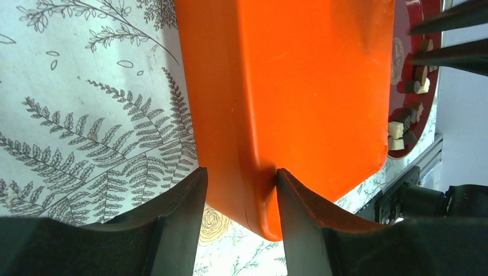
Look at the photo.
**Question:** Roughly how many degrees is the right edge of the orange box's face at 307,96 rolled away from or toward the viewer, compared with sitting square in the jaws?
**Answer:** 39° away

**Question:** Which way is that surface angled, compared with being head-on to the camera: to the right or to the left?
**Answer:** right

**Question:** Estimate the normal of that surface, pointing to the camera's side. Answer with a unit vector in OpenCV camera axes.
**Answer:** [0.62, 0.10, -0.77]

